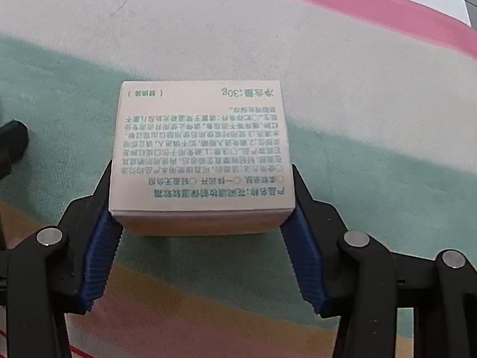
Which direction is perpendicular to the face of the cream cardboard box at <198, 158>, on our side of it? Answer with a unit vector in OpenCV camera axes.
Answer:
x=0.10, y=-0.26, z=-0.96
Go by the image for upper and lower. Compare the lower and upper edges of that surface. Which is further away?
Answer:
The upper edge.
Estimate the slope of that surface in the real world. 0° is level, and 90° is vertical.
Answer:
3 degrees.
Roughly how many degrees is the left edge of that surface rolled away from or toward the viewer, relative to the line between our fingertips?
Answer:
0 degrees.
